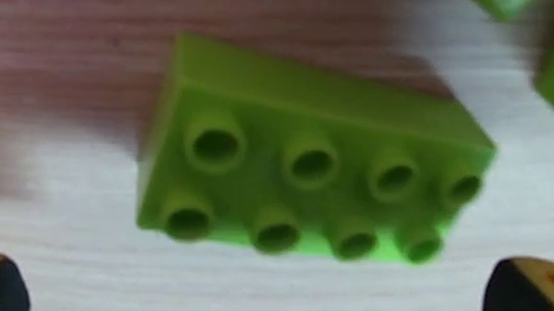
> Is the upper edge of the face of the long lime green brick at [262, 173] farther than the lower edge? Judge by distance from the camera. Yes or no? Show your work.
Normal (right, down, forward): [0.17, 0.53, -0.83]
Result: no
